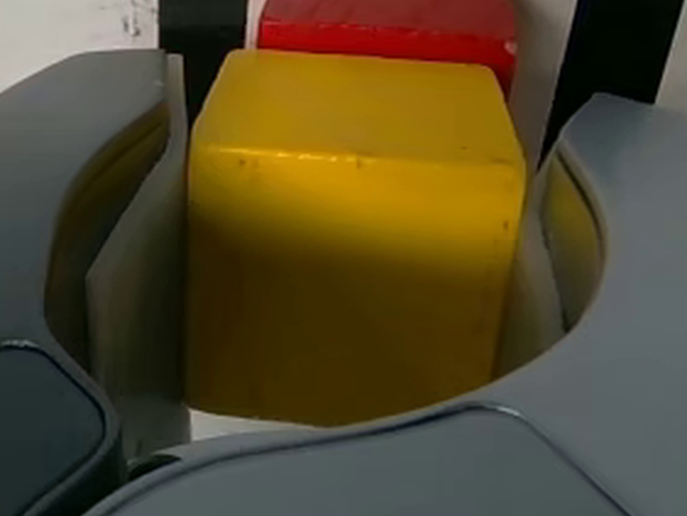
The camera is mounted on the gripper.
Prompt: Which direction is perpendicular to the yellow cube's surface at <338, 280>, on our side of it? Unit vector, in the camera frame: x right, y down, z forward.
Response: [-0.05, 0.36, -0.93]

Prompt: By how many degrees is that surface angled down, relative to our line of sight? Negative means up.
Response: 23

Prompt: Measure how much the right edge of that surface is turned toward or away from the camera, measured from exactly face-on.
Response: 3° toward the camera

